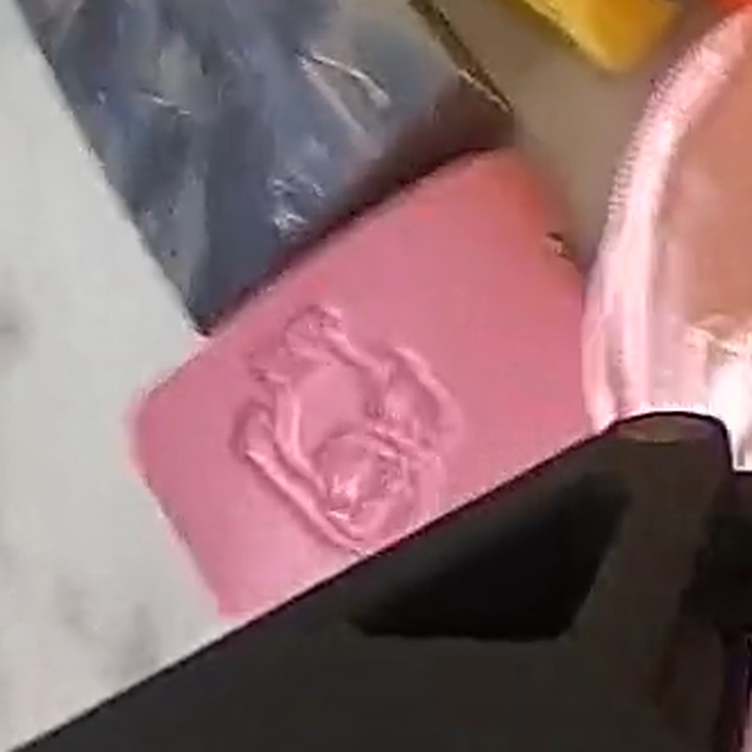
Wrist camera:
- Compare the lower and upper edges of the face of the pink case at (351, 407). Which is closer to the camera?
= Lower
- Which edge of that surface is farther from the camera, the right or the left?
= Left
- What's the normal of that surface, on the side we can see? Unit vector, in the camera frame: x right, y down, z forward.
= (-0.40, -0.15, -0.91)
